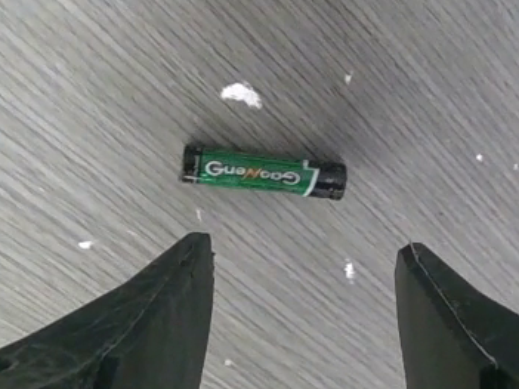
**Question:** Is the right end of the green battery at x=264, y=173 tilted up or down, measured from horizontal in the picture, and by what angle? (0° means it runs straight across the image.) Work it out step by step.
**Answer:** Ends: right x=345, y=182; left x=182, y=164
Result: down by 6°

